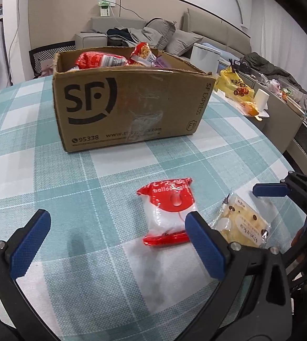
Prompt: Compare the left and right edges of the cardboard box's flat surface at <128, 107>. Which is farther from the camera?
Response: The right edge

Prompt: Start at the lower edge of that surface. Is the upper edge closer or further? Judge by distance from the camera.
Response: Closer

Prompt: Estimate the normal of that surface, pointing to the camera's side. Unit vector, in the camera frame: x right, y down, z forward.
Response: x=0.39, y=0.77, z=-0.50

